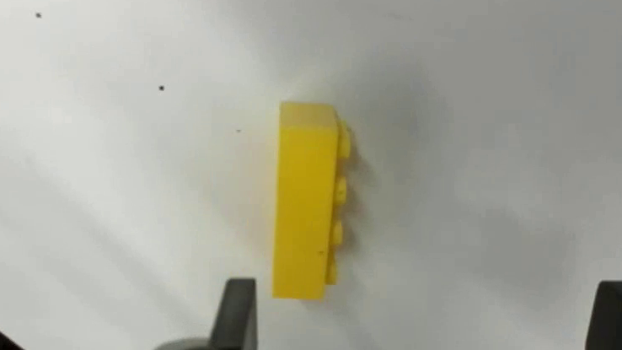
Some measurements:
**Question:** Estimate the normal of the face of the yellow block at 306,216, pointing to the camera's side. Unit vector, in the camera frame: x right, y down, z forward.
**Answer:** [0.03, 0.34, -0.94]

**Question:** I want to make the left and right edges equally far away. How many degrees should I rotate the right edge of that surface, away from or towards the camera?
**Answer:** turn it towards the camera by 1°

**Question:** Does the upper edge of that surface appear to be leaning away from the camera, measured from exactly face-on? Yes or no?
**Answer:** no

